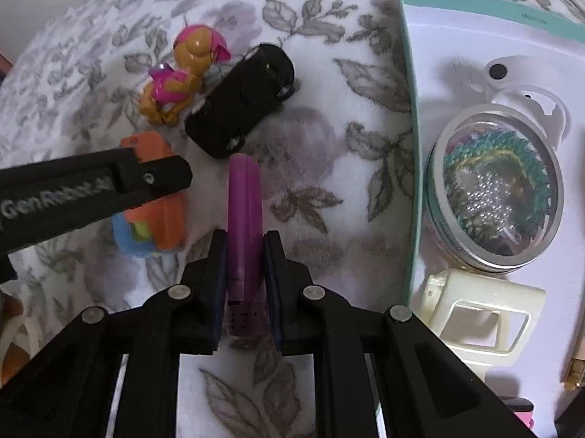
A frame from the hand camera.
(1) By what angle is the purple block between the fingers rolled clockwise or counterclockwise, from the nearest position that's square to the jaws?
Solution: CCW by 1 degree
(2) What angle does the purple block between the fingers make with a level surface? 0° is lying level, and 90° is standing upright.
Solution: 2 degrees
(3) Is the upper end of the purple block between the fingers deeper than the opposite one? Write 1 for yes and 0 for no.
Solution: 1
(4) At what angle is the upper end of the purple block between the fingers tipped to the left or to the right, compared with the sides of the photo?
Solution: left by 1 degree
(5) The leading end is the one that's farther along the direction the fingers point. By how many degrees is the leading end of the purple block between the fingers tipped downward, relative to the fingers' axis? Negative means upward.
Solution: -47
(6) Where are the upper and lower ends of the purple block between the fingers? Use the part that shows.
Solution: (244, 153) and (247, 337)
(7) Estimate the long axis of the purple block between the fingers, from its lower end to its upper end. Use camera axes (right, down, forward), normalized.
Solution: (-0.08, -0.96, 0.28)
